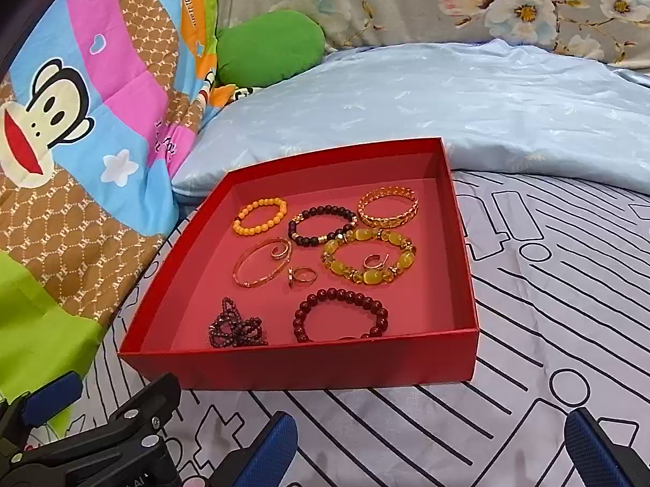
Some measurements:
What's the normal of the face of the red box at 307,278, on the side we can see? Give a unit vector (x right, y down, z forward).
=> [-0.27, -0.76, -0.59]
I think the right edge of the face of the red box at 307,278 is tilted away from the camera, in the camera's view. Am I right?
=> No
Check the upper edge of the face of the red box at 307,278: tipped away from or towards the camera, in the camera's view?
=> Away from the camera
